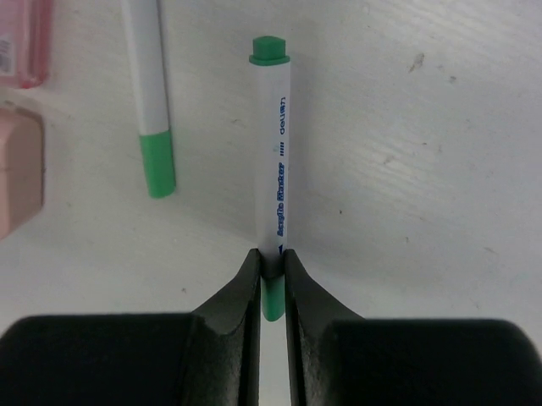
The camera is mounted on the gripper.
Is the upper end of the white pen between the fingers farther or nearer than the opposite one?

Nearer

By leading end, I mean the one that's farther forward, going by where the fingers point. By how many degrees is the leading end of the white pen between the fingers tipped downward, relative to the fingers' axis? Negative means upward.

-72

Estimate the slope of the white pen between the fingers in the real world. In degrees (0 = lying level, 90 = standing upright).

2 degrees

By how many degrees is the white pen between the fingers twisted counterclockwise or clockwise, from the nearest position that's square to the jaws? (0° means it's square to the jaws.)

0 degrees

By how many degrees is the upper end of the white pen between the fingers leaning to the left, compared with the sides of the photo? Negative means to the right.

0

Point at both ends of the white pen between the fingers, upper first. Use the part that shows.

(271, 36) and (272, 320)

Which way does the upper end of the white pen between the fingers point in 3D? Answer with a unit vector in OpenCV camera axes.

[-0.01, -0.85, -0.52]

